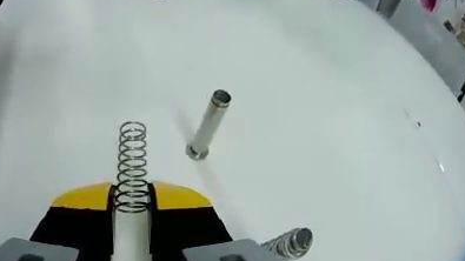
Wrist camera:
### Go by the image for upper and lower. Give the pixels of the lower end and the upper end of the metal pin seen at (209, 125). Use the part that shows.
(193, 159) and (223, 90)

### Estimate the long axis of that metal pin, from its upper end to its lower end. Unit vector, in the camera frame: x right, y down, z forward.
x=-0.34, y=0.60, z=0.73

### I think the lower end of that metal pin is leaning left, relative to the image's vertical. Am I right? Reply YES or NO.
YES

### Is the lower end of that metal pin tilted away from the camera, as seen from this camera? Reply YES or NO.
YES

